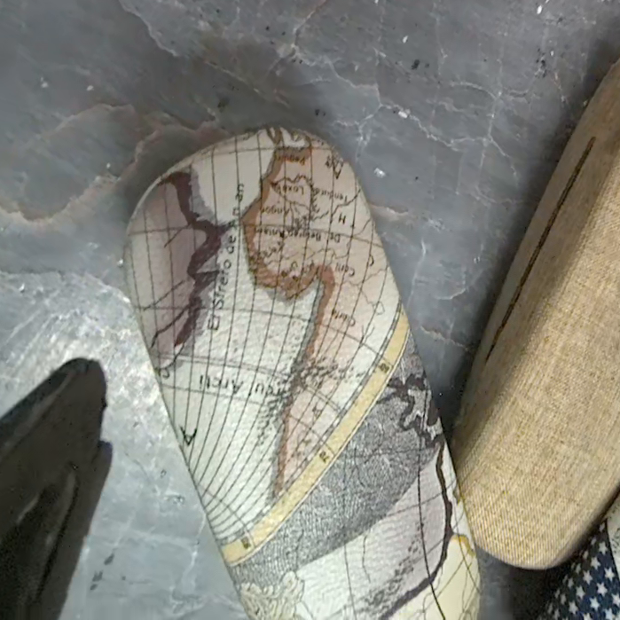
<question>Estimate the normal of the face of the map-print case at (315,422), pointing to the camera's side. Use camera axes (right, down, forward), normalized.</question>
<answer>[0.33, 0.35, -0.88]</answer>
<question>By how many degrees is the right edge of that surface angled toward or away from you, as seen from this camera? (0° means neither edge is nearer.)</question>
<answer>Away by 23°</answer>
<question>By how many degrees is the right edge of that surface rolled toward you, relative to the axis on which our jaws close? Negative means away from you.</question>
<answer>-26</answer>
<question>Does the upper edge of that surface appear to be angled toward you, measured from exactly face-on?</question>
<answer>Yes</answer>
